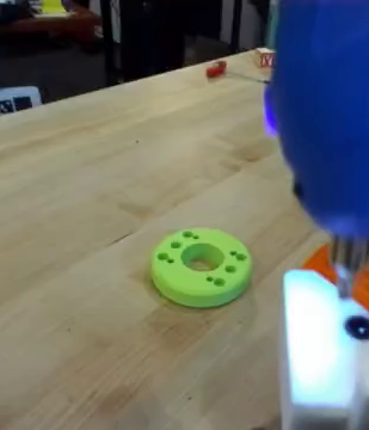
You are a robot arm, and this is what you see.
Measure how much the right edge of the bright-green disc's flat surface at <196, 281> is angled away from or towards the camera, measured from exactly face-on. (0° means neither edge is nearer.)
2° away

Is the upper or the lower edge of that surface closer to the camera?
lower

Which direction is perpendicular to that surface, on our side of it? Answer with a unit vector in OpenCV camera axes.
[0.02, -0.80, -0.60]

